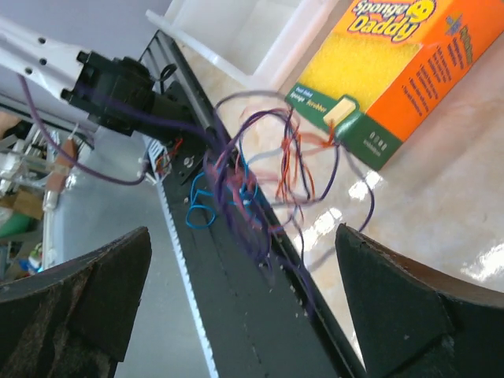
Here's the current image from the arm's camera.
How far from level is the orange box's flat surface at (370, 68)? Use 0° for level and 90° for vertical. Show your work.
Normal (right, down, forward): x=-0.66, y=-0.25, z=-0.71
Up: x=-0.66, y=-0.28, z=-0.70
Result: 2°

